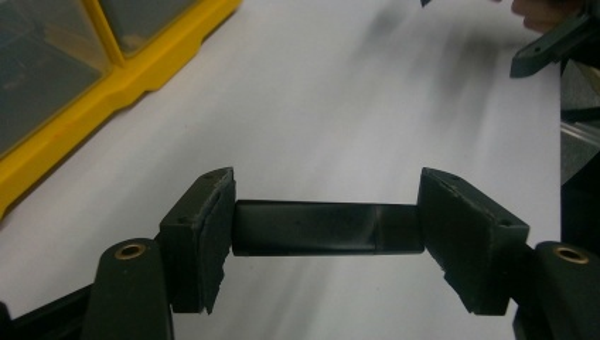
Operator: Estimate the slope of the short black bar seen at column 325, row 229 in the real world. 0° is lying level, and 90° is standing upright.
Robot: 6°
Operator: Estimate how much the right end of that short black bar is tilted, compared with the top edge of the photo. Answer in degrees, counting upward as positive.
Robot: 0
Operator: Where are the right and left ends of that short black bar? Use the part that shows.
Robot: column 422, row 229 and column 232, row 228
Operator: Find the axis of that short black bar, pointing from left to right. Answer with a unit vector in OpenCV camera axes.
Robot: [1.00, 0.01, 0.03]
